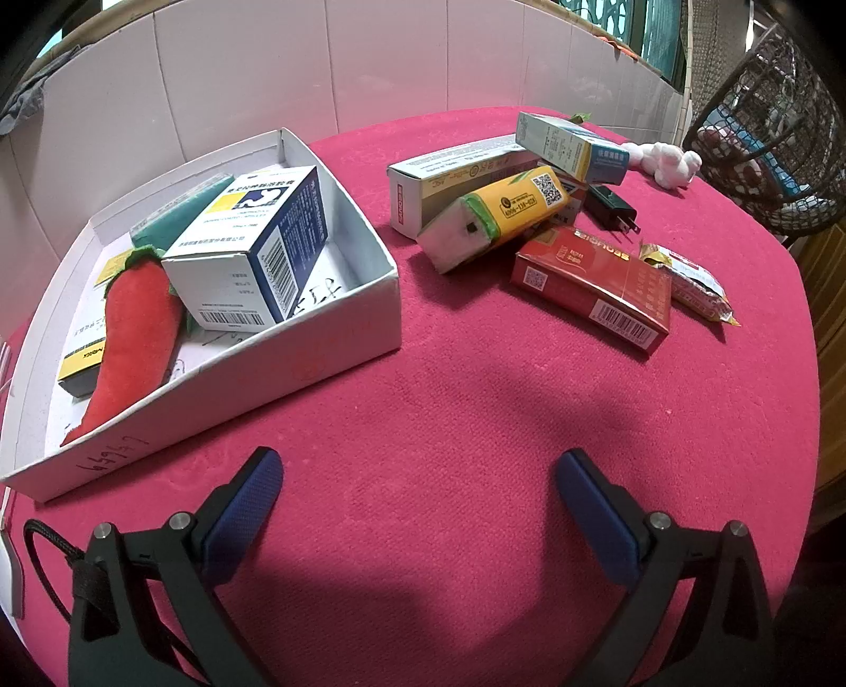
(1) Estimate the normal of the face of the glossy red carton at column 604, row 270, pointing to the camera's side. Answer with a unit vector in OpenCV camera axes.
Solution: (-0.01, -0.59, -0.80)
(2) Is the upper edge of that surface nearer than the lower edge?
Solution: no
